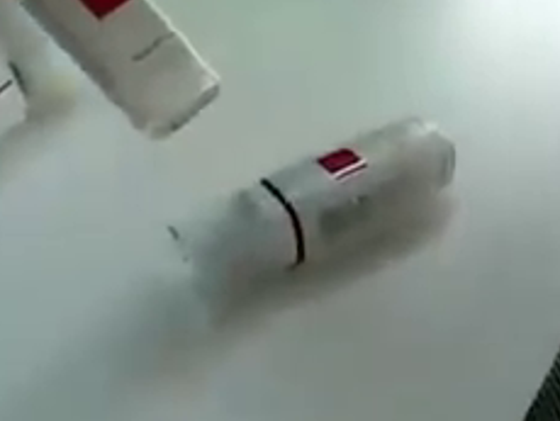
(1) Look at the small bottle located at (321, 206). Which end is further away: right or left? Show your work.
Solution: Ends: right (454, 148); left (190, 269)
Axis, left to right (right, down, forward): (0.86, -0.41, 0.29)
Result: right
